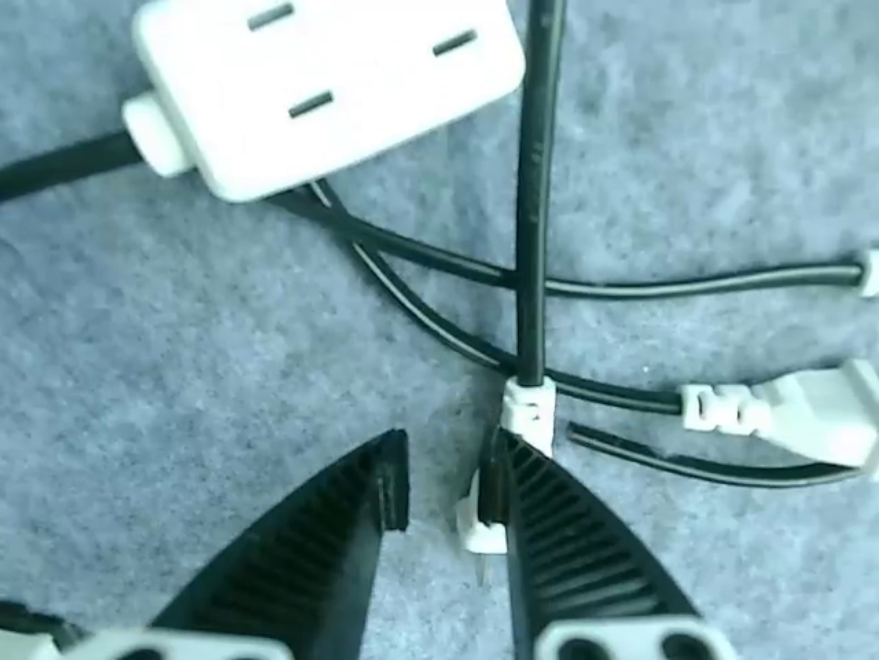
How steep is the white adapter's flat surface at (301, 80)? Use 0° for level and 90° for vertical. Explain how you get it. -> Normal (right, down, forward): (0.07, 0.30, -0.95)
Up: (0.01, 0.38, -0.92)
Result: 6 degrees
